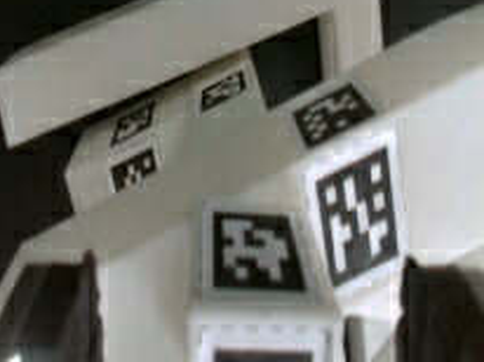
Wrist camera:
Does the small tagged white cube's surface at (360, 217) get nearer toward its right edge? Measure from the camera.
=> no
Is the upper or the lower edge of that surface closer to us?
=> upper
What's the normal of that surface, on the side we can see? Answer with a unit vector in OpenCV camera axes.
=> (0.08, 0.37, -0.92)
